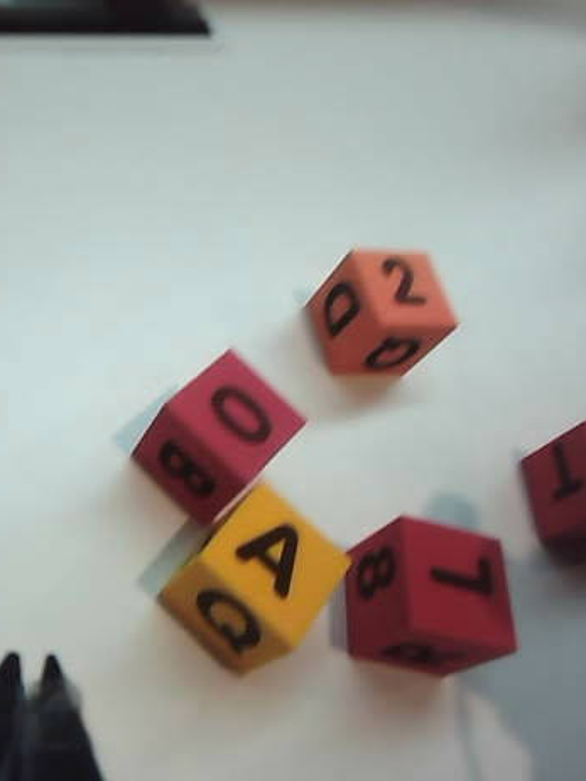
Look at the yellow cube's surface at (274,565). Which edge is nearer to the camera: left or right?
The left edge
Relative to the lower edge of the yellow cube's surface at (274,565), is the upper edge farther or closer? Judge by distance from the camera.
Farther
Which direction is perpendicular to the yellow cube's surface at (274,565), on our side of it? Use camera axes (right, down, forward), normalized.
[0.46, -0.49, -0.74]
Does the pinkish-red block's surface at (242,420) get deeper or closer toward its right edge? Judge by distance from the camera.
Deeper
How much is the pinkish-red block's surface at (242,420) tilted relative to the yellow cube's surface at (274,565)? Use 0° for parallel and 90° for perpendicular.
0°
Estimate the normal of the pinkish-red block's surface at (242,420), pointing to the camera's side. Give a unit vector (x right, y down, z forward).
[0.46, -0.49, -0.74]
